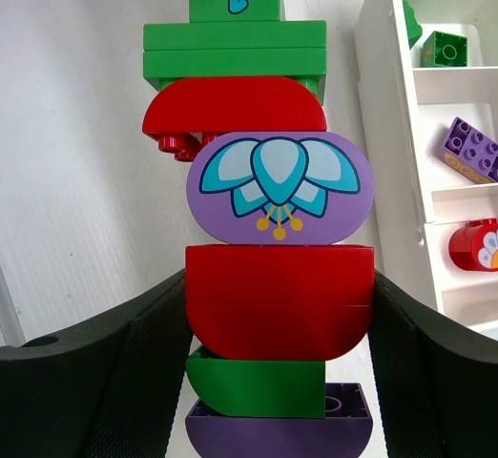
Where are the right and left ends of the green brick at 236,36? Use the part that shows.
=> 325,33 and 142,39
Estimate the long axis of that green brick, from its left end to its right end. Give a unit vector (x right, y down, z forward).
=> x=0.99, y=-0.03, z=-0.14
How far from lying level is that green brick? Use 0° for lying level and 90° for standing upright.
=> 11°
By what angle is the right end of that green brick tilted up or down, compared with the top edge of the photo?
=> 2° up
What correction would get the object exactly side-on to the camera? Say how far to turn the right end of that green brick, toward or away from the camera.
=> turn it 9° away from the camera
